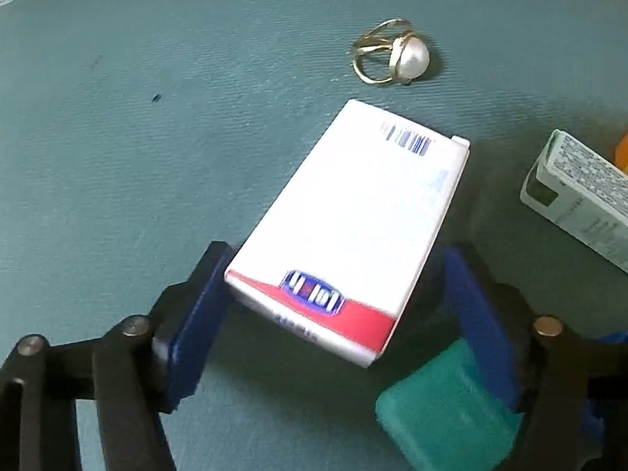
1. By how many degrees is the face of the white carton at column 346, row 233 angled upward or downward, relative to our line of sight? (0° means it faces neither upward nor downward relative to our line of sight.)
24 degrees up
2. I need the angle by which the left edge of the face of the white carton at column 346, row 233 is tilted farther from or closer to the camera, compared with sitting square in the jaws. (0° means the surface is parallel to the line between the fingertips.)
1 degree closer
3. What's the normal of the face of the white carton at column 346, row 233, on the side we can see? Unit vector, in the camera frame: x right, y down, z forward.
x=-0.01, y=-0.41, z=-0.91
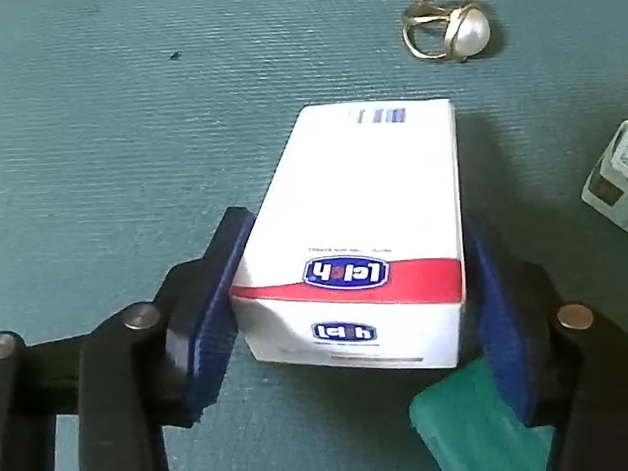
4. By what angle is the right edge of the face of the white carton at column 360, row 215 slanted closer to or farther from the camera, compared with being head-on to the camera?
8 degrees closer
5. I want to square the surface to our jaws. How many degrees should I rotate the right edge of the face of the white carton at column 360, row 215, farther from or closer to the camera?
Turn it 6 degrees farther from the camera
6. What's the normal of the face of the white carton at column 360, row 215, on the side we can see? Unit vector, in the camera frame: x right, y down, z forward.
x=-0.15, y=-0.70, z=-0.70
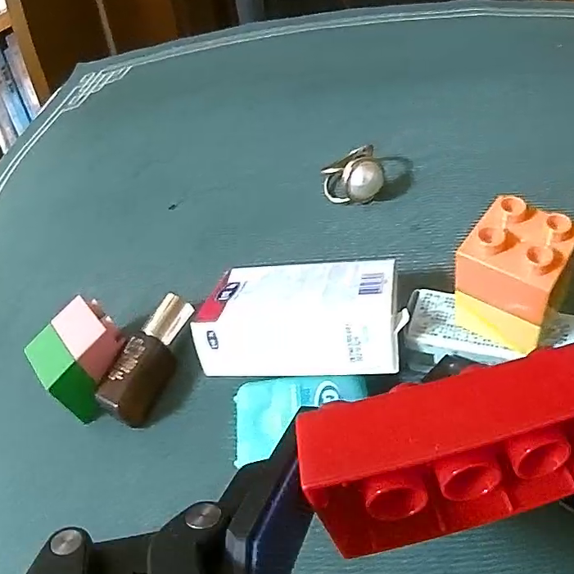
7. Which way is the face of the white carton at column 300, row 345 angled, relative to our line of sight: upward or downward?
Down
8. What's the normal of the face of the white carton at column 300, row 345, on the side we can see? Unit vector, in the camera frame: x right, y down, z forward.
x=-0.23, y=0.41, z=-0.88
